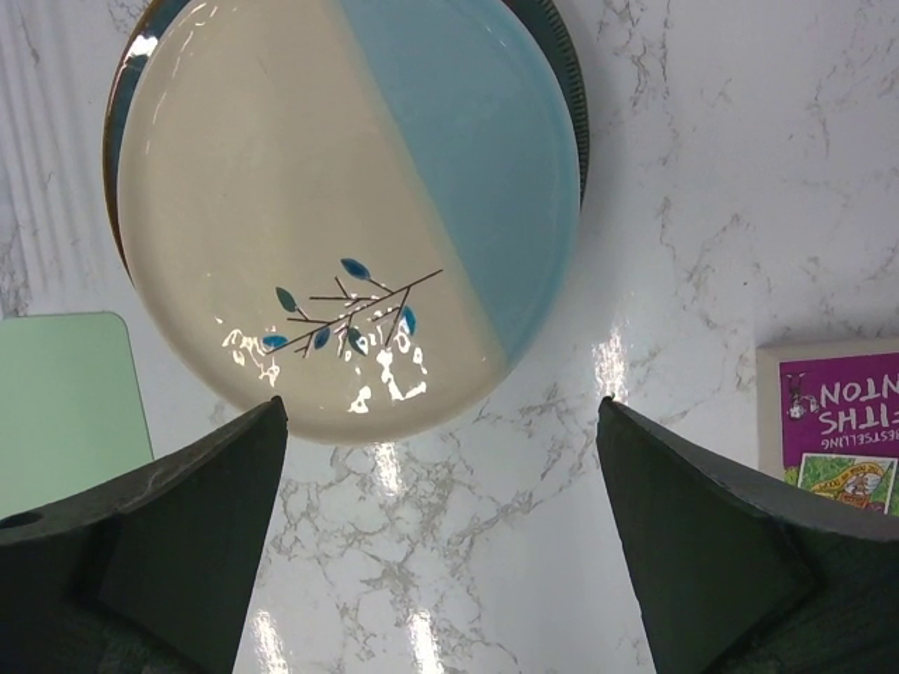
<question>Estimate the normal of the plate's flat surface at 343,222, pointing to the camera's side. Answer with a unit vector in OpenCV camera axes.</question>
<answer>x=-0.21, y=0.13, z=-0.97</answer>
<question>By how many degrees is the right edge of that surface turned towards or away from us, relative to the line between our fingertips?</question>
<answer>13° towards.</answer>
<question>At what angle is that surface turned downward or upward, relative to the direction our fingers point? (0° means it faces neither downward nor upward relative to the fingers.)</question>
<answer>42° up.</answer>
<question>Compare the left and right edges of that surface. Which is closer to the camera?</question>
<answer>Right.</answer>
